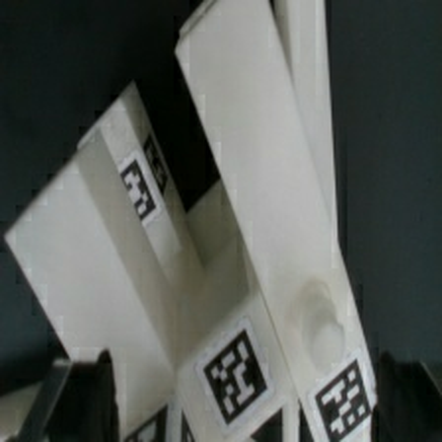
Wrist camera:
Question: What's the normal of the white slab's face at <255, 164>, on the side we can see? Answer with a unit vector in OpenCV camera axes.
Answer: x=0.06, y=0.33, z=-0.94

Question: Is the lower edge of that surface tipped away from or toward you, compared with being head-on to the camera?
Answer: away

